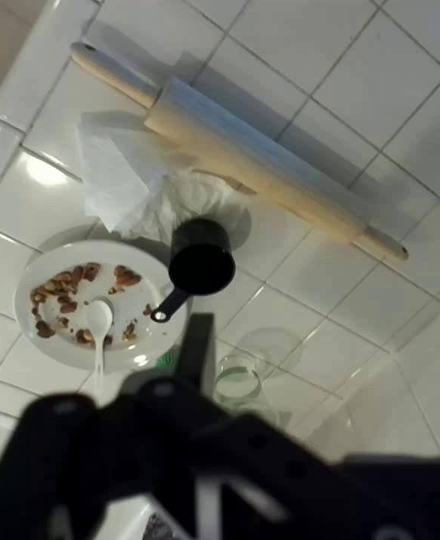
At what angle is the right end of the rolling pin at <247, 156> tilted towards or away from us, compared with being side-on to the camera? 17° away
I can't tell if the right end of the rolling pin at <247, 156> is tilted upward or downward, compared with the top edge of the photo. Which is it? down
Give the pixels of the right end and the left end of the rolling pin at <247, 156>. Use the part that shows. <406, 258> and <73, 44>
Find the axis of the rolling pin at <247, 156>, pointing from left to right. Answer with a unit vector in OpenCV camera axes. (0.83, 0.45, 0.32)
